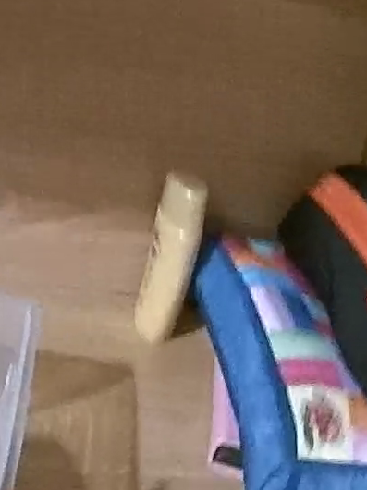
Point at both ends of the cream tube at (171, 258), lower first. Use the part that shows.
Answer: (147, 341) and (190, 175)
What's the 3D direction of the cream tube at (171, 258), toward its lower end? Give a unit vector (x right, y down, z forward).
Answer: (-0.25, 0.85, 0.46)
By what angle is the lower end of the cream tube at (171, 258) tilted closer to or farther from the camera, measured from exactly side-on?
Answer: 29° farther from the camera
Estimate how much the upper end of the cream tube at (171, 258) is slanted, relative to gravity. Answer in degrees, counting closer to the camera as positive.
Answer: 1
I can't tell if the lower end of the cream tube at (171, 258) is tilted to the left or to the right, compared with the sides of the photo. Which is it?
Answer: to the left
